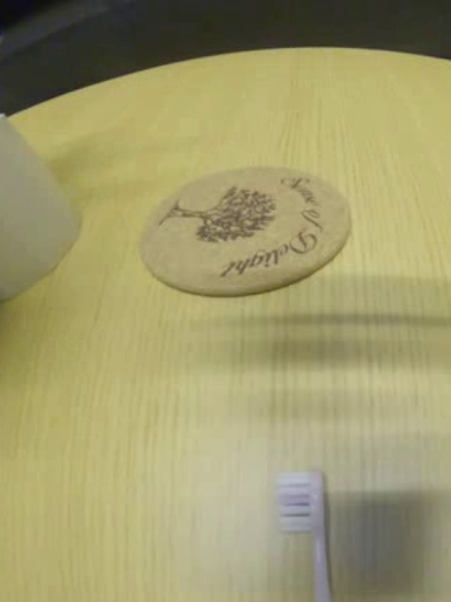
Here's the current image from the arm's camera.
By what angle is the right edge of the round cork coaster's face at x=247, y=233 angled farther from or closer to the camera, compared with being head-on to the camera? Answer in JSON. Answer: {"direction": "closer", "degrees": 10}
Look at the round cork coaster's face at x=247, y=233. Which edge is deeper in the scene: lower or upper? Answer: upper
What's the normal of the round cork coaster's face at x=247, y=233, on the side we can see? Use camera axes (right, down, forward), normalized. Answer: (-0.17, -0.58, -0.80)
